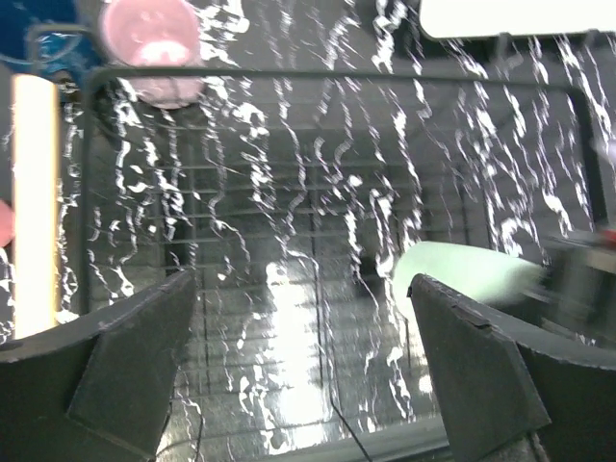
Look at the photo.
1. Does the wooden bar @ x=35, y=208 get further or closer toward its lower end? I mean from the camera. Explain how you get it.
Ends: lower x=36, y=336; upper x=35, y=76
Axis, upper to lower (right, down, forward): [0.09, 0.99, -0.12]
Result: closer
